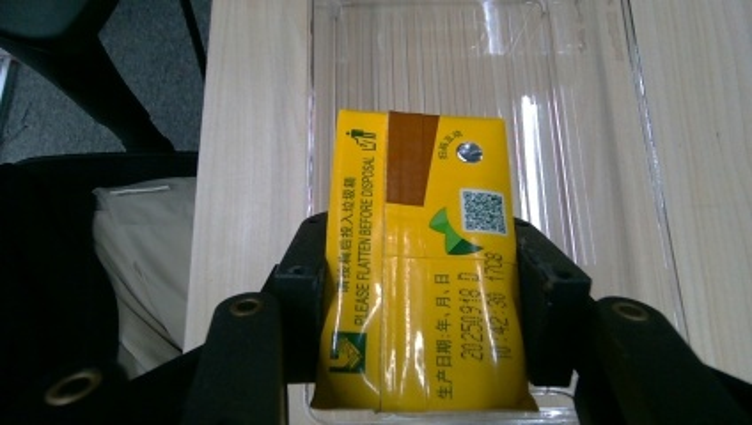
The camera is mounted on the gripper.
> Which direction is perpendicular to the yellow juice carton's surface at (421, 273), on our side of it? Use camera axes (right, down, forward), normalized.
[-0.02, -0.31, -0.95]
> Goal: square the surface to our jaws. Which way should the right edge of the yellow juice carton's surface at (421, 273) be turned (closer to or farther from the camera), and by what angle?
Turn it 2° farther from the camera
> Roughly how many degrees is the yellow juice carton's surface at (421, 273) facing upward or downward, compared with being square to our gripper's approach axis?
35° up
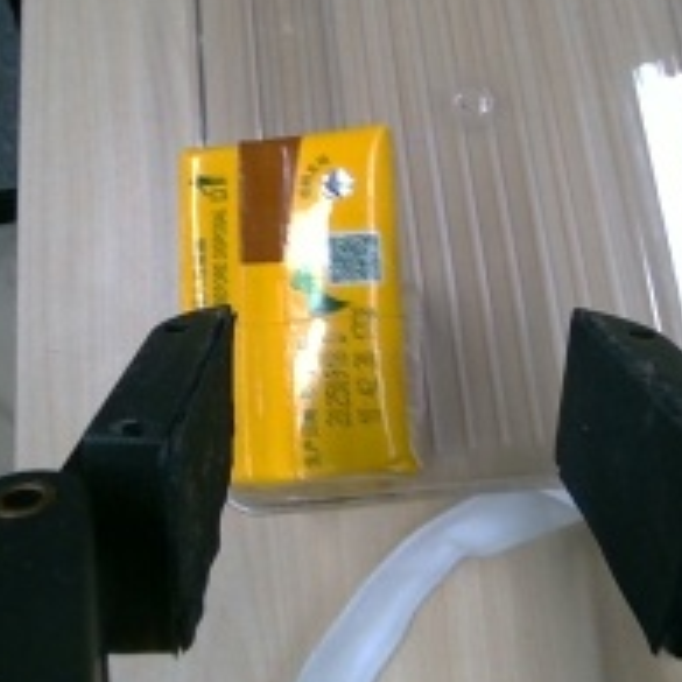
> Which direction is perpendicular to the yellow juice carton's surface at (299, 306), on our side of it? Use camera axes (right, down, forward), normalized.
[-0.11, -0.18, -0.98]
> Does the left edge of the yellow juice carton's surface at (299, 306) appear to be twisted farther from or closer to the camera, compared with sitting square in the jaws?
Farther
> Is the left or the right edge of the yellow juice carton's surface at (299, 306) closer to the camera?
Right
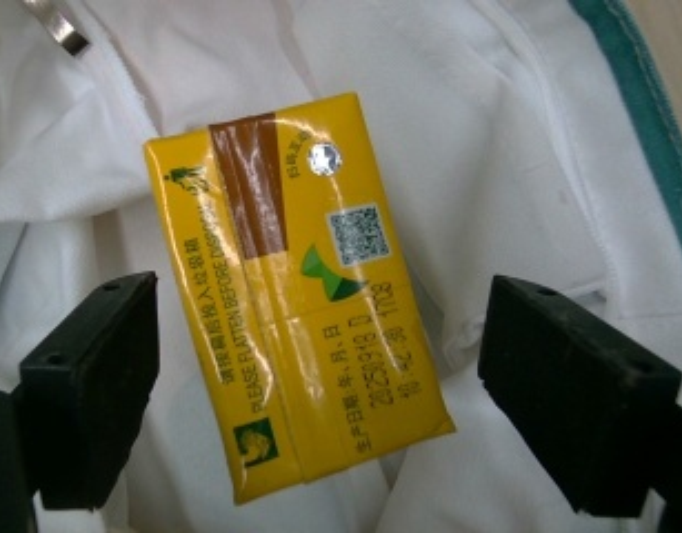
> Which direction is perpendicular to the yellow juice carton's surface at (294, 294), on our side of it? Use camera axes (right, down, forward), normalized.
[0.25, -0.10, -0.96]
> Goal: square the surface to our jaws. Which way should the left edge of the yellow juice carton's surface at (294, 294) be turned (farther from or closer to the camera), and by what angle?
Turn it 6° farther from the camera
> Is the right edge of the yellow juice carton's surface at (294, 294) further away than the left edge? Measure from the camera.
Yes
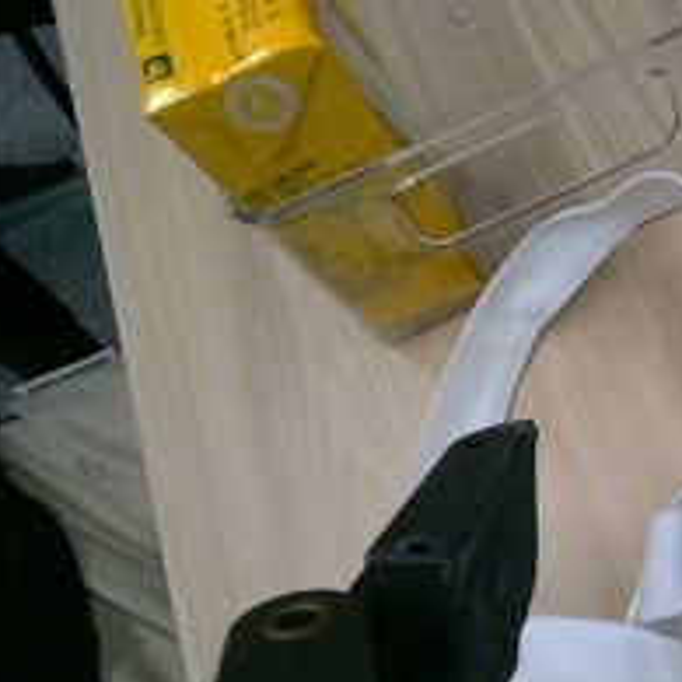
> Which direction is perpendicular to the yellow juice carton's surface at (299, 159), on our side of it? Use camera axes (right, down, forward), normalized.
[0.20, 0.78, -0.59]
